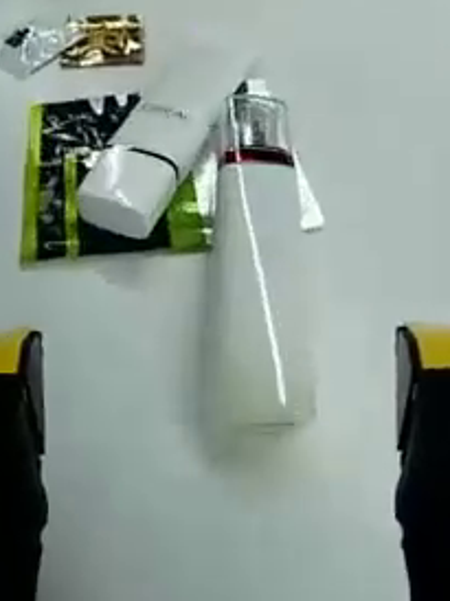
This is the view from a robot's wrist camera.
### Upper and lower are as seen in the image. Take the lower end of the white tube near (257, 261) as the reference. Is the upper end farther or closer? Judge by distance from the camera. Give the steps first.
Ends: upper (246, 94); lower (266, 426)
Axis, lower to upper (right, down, forward): (-0.01, -0.91, 0.41)
Result: Farther.

